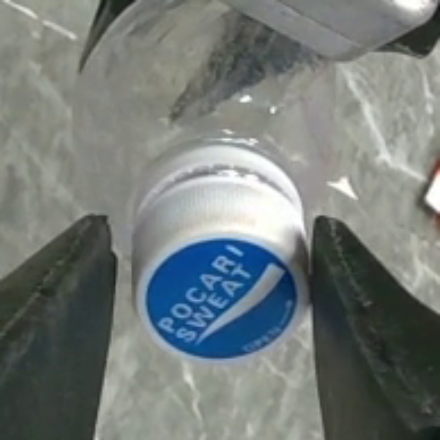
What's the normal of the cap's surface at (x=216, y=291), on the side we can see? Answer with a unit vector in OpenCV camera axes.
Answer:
(0.04, 0.53, -0.85)
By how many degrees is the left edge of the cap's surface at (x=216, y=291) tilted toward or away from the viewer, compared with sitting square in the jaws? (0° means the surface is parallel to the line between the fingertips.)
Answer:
Toward the viewer by 4°.
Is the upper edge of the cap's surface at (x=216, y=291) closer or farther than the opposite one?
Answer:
Closer.
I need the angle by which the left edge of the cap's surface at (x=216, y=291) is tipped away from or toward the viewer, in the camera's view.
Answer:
Toward the viewer by 3°.
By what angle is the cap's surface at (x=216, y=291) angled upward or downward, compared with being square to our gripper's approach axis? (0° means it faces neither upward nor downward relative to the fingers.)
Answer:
Upward by 24°.
